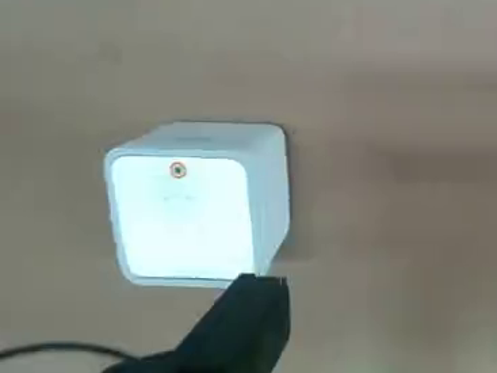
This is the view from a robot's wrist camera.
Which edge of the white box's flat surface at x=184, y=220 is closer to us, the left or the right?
right

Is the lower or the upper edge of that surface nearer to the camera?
upper

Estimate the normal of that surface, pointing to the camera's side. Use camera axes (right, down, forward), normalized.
(-0.35, 0.38, -0.85)

